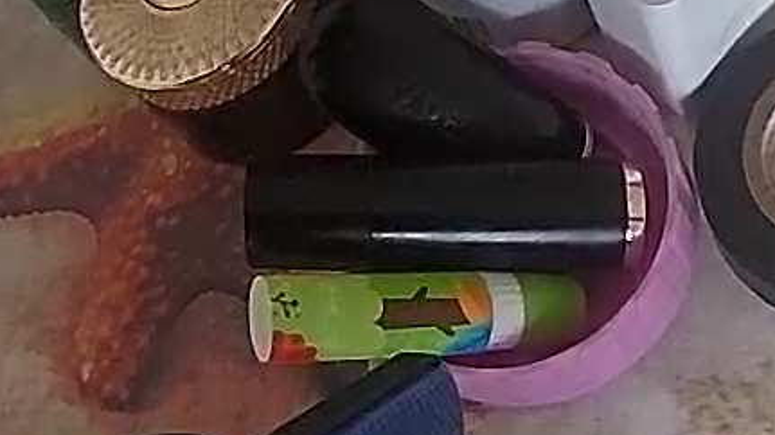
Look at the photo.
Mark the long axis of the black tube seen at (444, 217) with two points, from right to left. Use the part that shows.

(644, 217) and (245, 215)

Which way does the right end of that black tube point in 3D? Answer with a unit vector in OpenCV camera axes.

x=1.00, y=0.00, z=0.03

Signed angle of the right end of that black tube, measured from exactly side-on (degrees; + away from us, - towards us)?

4

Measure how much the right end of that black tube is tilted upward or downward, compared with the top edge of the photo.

0°.

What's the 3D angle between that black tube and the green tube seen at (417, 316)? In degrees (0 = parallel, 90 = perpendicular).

19°.

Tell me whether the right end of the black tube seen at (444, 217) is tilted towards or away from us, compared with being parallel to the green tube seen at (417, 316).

Towards.

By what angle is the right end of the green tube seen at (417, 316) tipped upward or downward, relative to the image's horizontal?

Up by 2°.

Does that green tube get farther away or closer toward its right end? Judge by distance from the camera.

Farther away.

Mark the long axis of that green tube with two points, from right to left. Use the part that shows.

(585, 307) and (249, 321)

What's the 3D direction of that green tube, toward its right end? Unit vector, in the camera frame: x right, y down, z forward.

x=0.94, y=-0.01, z=0.35

